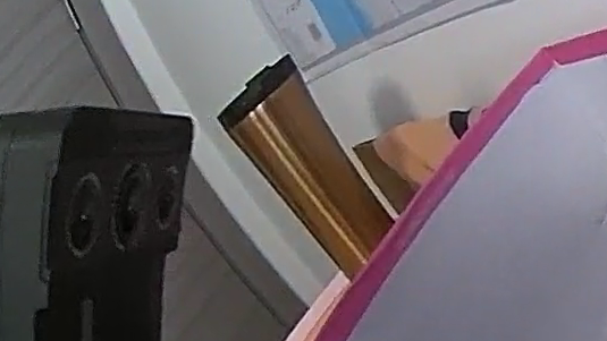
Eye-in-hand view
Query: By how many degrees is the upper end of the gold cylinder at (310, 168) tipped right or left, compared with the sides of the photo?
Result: Left by 33°
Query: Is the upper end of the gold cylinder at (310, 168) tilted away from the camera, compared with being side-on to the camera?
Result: No
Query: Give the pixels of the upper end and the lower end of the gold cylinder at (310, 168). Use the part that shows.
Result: (254, 76) and (373, 257)
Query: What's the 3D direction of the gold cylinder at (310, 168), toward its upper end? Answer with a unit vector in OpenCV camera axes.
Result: [-0.59, -0.77, -0.24]
